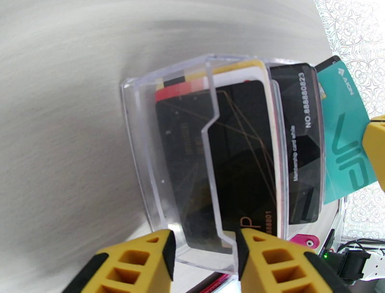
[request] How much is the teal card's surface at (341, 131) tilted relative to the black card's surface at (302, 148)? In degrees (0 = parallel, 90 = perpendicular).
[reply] 23 deg
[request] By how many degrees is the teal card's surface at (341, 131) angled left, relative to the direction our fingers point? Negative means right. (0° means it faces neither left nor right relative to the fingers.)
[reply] 27
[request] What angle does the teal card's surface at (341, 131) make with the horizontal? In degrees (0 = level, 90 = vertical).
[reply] 66 deg
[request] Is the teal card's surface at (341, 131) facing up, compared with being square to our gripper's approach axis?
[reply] yep
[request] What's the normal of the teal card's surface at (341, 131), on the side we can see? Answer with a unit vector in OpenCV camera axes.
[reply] x=-0.46, y=0.19, z=-0.87
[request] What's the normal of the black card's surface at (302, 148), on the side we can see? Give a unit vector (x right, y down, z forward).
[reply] x=-0.09, y=0.14, z=-0.99
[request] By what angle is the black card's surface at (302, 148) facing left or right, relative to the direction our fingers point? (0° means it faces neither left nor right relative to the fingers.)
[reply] left by 4 deg
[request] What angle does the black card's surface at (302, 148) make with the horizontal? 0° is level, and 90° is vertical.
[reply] 44 deg
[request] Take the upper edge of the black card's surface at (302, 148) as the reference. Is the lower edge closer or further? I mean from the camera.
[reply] further
